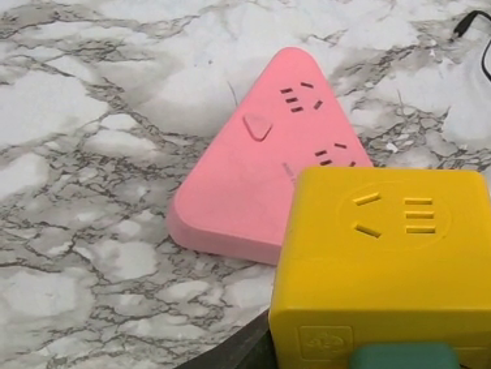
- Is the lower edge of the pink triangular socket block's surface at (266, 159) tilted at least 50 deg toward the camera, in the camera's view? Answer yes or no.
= no
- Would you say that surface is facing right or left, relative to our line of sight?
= right
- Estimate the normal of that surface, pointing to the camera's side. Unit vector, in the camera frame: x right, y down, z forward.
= (0.21, -0.41, -0.89)
